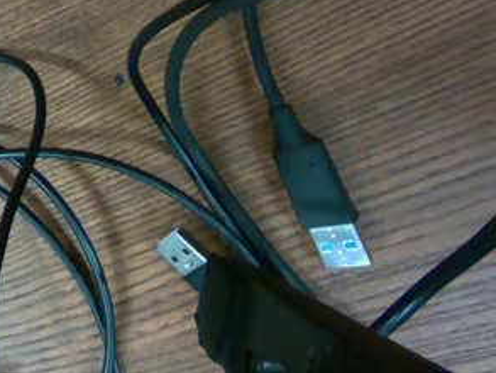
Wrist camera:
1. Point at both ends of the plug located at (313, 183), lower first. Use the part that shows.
(350, 268) and (279, 106)
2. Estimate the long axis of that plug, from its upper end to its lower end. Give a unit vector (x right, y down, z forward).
[0.32, 0.94, 0.11]
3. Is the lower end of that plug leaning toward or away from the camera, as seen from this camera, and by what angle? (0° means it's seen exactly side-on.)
Away by 8°.
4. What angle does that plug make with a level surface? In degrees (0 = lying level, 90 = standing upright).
3°.
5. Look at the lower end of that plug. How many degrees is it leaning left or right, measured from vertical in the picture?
Right by 24°.
